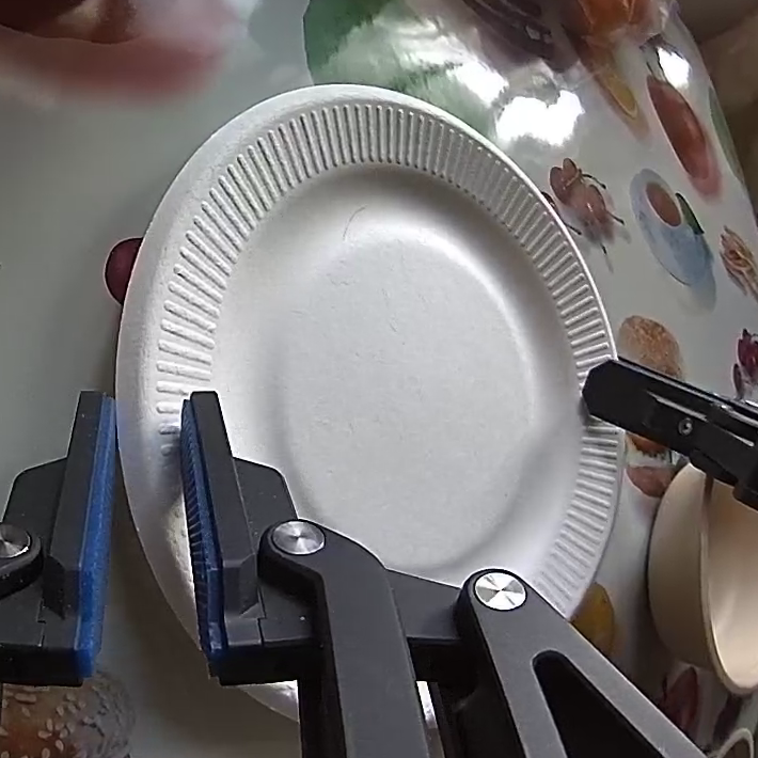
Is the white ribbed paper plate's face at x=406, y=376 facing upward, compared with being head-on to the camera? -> Yep
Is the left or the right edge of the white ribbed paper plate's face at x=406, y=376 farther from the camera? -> Right
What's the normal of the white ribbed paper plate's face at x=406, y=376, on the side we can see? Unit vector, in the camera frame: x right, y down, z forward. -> [0.63, -0.16, -0.76]
